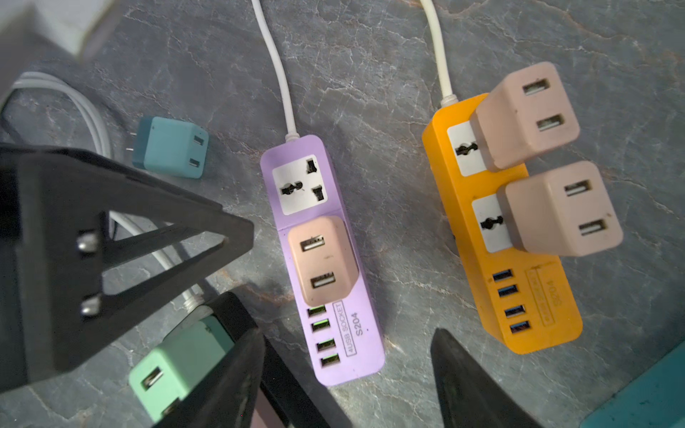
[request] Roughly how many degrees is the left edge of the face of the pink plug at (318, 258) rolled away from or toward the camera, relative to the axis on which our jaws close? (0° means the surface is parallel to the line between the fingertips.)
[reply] 7 degrees away from the camera
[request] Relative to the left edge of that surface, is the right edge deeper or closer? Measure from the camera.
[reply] closer
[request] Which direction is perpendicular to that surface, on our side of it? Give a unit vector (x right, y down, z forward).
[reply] (-0.13, -0.03, -0.99)
